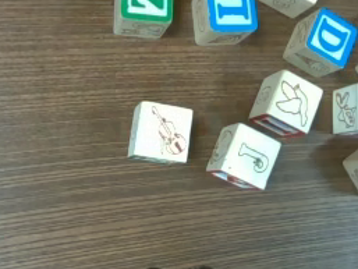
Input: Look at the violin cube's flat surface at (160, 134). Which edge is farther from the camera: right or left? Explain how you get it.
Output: Normal (right, down, forward): (0.22, -0.04, -0.97)
Result: Right
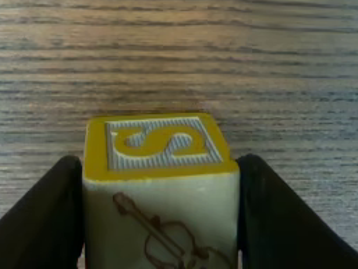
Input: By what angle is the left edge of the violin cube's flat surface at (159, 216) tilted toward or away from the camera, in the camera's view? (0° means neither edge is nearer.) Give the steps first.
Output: Normal (right, down, forward): (0.12, 0.41, -0.91)
Result: Toward by 5 degrees
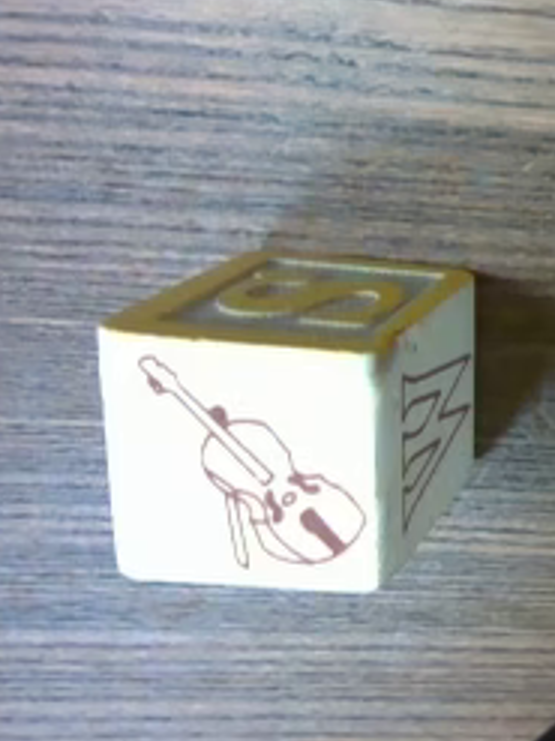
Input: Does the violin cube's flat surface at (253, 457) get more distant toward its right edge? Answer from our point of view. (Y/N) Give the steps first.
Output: Normal (right, down, forward): (-0.46, 0.40, -0.79)
Result: N
